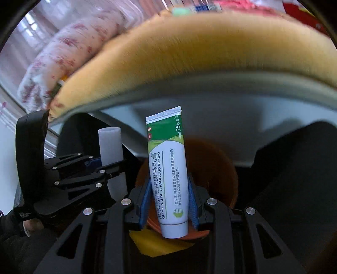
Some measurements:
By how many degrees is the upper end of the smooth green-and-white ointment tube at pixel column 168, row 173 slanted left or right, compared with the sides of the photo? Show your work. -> Ends: upper column 164, row 107; lower column 174, row 238
Result: left by 4°
